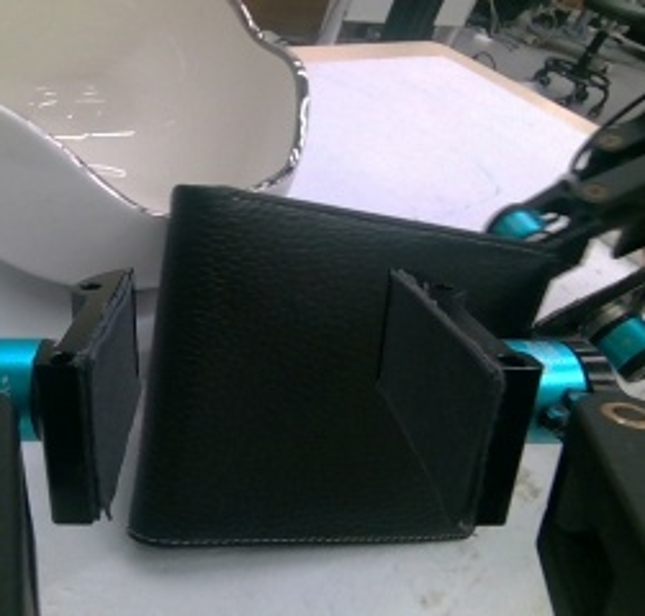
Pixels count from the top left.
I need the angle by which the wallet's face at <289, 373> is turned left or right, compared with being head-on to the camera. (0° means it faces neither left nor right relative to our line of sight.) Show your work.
Normal (right, down, forward): (0.39, 0.21, -0.90)
Result: 20 degrees right
